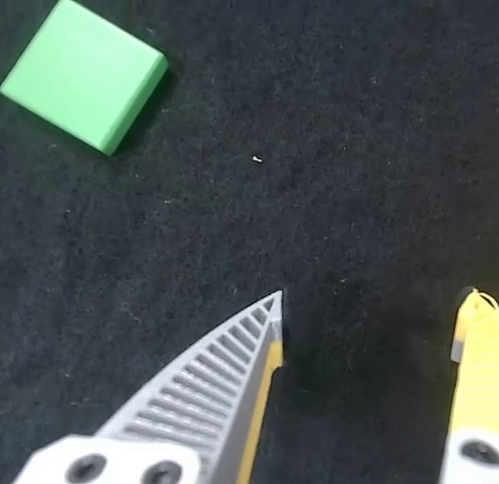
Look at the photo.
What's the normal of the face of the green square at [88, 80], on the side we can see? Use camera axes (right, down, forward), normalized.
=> (-0.05, -0.05, -1.00)
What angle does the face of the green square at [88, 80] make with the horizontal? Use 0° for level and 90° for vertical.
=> 2°.
